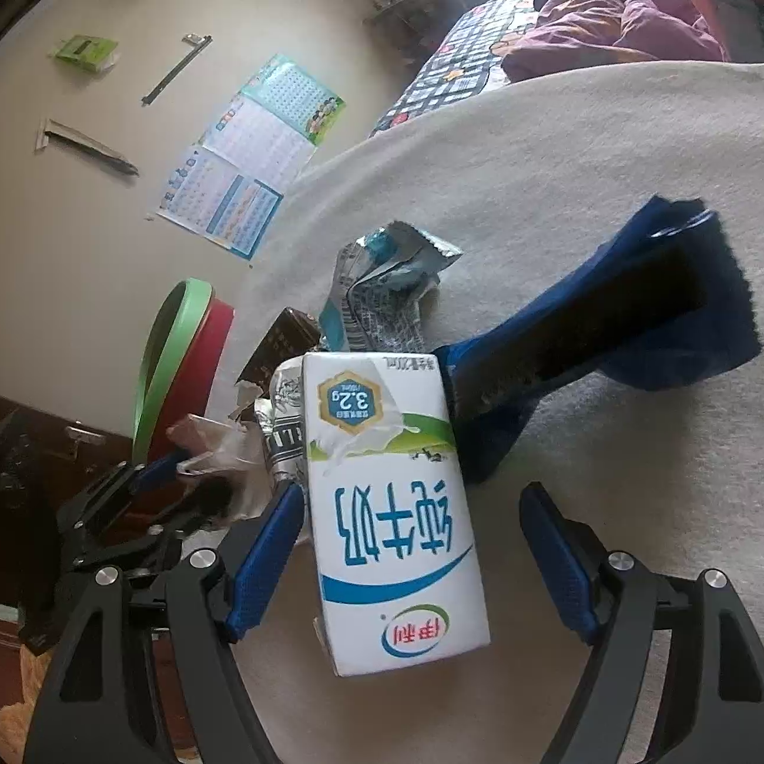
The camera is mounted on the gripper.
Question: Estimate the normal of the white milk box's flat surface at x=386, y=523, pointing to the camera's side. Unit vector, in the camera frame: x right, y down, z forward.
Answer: [0.16, -0.40, -0.90]

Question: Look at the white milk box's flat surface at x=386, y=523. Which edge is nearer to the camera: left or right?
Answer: left

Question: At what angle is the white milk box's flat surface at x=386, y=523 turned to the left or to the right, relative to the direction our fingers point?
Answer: right by 16°

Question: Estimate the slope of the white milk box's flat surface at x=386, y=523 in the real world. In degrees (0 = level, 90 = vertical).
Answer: 49°

